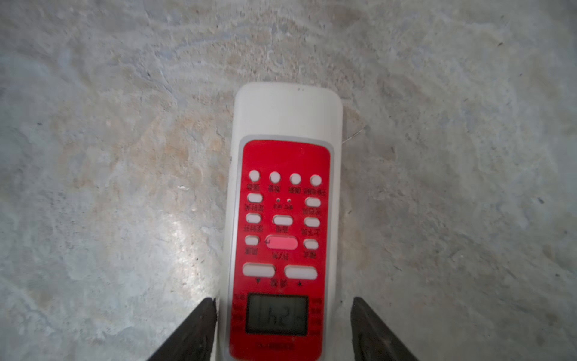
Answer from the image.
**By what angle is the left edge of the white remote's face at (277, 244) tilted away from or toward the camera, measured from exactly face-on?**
Toward the camera by 3°

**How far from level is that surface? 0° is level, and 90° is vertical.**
1°

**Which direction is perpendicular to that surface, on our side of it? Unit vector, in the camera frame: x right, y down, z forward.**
(0.10, -0.15, -0.98)

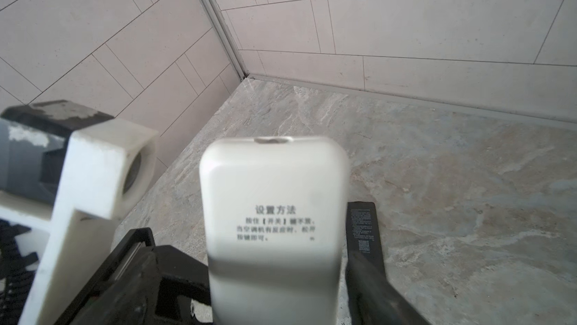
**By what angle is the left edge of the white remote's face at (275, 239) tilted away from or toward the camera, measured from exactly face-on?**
Toward the camera by 3°

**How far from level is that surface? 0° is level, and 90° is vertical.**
62°

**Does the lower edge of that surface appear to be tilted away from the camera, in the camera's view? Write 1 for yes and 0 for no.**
1

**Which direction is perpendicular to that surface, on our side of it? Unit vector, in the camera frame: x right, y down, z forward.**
(0.10, 0.39, -0.92)

